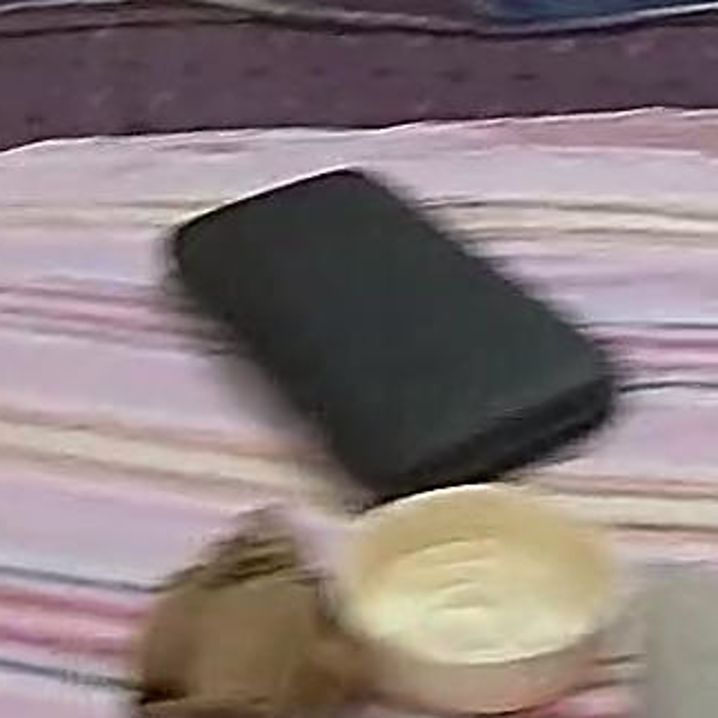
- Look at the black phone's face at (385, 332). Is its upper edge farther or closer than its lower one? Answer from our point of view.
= Farther.
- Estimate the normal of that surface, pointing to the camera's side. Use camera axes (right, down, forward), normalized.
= (-0.12, -0.80, -0.59)
